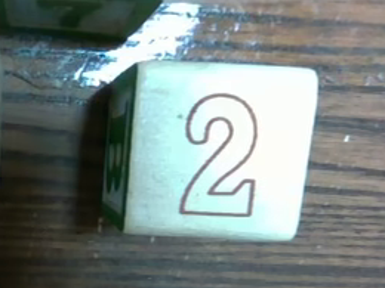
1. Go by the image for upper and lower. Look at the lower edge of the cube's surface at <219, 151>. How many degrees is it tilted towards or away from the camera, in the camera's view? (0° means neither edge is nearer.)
0°.
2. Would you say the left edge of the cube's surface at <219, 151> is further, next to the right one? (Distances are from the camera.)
No.
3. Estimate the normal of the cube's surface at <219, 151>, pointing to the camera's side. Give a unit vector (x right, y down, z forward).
(0.30, -0.01, -0.95)
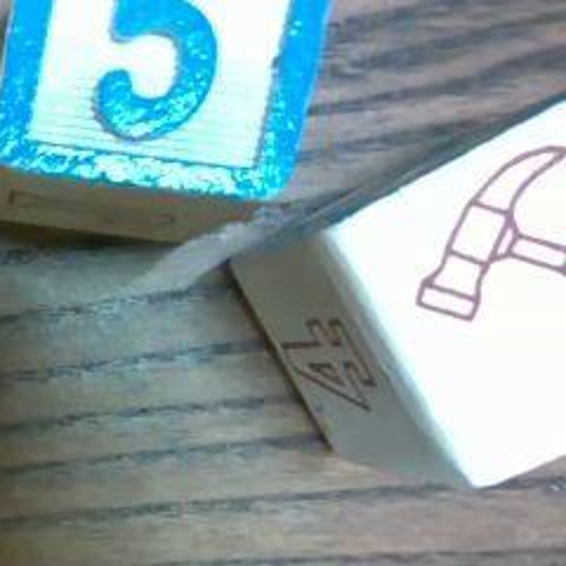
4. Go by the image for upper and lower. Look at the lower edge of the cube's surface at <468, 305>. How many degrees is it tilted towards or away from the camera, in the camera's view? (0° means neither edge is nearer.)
Towards by 1°.
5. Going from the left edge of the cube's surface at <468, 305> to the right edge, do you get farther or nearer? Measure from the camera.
Farther.
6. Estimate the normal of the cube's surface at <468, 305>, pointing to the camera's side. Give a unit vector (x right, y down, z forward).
(0.34, -0.05, -0.94)
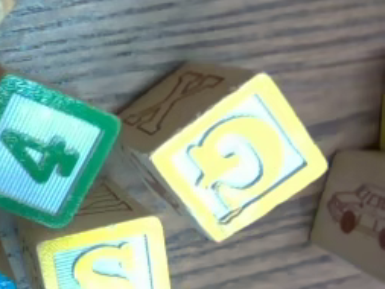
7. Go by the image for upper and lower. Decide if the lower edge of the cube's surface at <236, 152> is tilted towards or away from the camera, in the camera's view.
Away.
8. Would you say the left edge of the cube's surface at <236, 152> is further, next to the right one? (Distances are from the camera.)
No.
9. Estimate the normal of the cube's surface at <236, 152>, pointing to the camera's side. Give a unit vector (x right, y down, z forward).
(0.44, 0.25, -0.86)
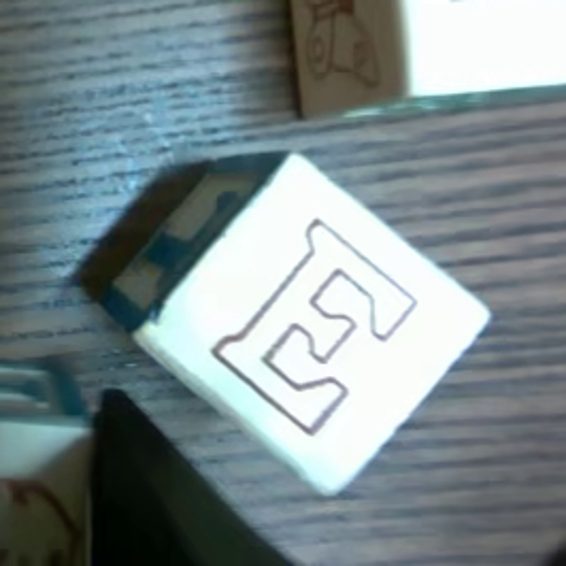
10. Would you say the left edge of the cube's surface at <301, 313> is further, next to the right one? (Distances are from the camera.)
No.
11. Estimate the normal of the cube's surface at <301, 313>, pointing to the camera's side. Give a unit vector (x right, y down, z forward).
(0.36, 0.13, -0.92)
